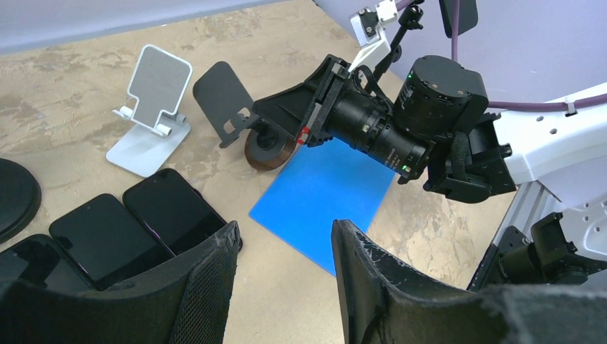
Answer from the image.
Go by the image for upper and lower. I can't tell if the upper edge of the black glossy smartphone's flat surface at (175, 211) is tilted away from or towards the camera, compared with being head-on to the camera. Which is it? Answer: Away from the camera.
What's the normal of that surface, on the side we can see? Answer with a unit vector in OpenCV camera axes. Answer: [0.32, -0.52, -0.79]
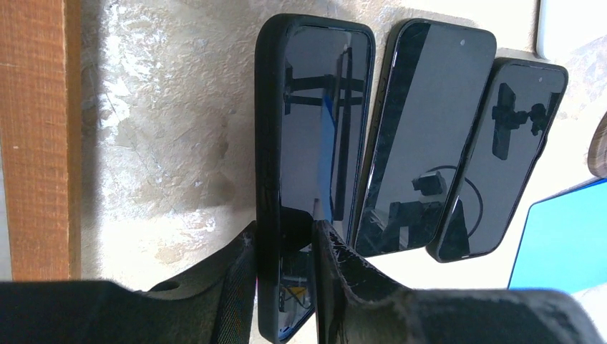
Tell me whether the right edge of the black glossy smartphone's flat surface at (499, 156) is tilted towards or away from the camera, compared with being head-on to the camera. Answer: Away from the camera.
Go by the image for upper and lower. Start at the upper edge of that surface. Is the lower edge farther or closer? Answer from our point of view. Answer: Farther.
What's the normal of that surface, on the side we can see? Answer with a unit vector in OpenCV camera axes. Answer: [0.35, 0.38, -0.85]
